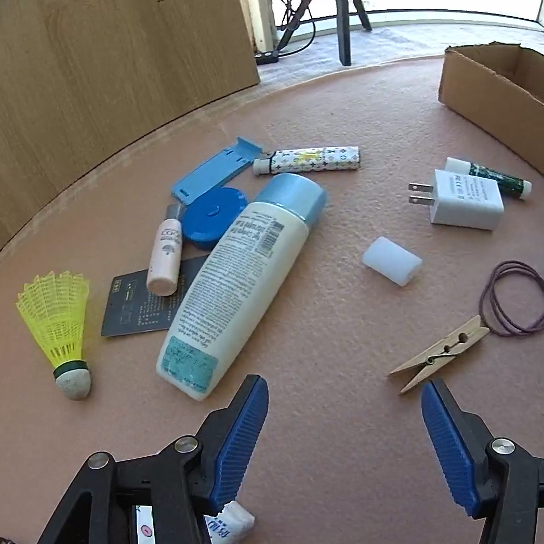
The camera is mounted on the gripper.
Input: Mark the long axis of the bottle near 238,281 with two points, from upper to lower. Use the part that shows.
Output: 309,178 and 177,389
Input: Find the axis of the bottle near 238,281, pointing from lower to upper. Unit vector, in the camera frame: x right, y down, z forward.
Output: x=0.50, y=-0.81, z=0.29
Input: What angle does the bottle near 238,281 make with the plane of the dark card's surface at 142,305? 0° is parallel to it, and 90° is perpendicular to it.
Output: 6°.
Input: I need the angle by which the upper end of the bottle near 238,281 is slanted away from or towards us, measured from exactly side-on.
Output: 15° away from us.
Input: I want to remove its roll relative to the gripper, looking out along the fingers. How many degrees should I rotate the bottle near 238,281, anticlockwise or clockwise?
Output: Turn it 31° anticlockwise.
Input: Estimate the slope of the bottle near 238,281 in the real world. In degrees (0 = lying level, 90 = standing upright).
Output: 4°.
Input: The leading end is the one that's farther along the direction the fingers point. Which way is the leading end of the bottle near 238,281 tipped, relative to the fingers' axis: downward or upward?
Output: Upward.
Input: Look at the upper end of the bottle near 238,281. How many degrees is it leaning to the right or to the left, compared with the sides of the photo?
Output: 32° to the right.
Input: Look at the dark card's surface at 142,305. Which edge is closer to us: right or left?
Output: The right edge.
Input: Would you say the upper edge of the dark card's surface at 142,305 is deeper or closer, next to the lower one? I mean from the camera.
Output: Deeper.
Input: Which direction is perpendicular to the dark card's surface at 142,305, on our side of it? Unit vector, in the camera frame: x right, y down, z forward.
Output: x=-0.19, y=-0.55, z=-0.81
